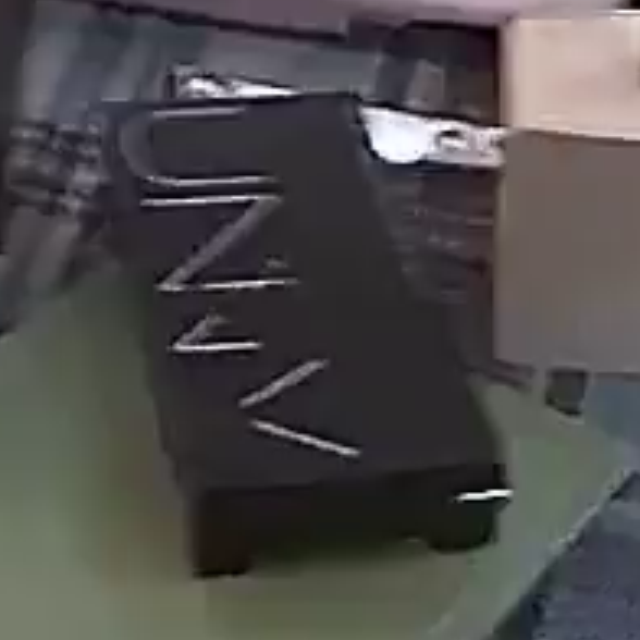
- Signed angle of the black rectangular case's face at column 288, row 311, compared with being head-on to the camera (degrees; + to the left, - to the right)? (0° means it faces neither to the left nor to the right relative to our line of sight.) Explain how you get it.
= Normal (right, down, forward): (0.03, -0.67, -0.74)
Result: -1
